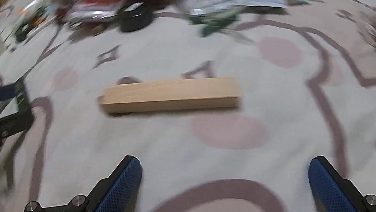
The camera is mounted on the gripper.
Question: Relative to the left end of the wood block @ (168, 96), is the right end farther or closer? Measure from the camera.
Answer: closer

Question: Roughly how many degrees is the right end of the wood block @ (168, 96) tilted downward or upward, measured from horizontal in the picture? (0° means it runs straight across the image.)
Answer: 4 degrees up

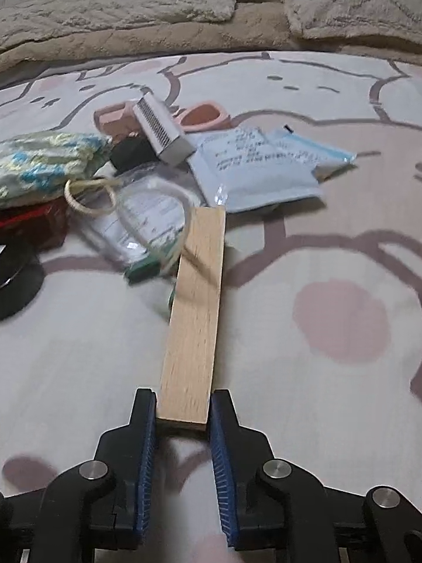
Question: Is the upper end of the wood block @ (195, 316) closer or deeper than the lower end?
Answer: deeper

